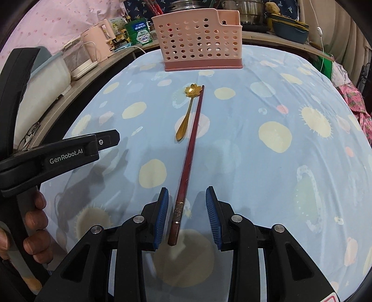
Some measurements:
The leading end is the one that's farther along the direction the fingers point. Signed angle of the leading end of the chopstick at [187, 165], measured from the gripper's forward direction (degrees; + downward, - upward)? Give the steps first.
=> Ends: upper [203, 85]; lower [171, 245]
Axis, lower to upper (right, down, forward): (0.18, -0.81, 0.57)
Fingers: (0.00, -0.22, 0.98)
Result: -42
